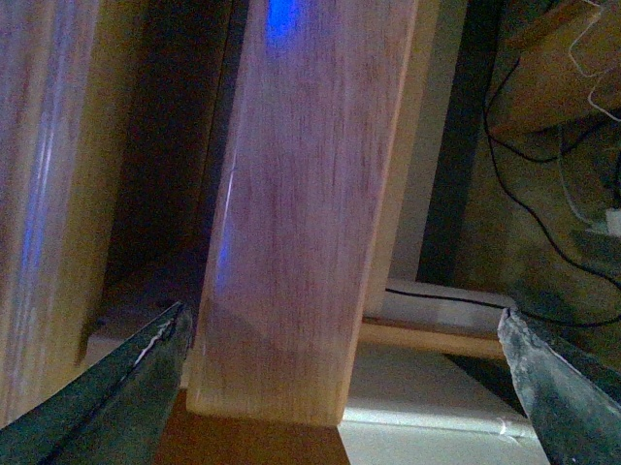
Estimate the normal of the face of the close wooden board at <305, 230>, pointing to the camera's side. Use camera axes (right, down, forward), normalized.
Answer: (0.04, 0.06, -1.00)
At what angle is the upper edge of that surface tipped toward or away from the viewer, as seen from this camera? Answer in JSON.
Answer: {"direction": "toward", "degrees": 3}
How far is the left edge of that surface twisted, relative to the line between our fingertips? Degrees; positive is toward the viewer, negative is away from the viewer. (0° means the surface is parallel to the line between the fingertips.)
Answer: 1
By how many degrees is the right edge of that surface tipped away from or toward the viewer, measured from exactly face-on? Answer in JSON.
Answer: {"direction": "away", "degrees": 1}
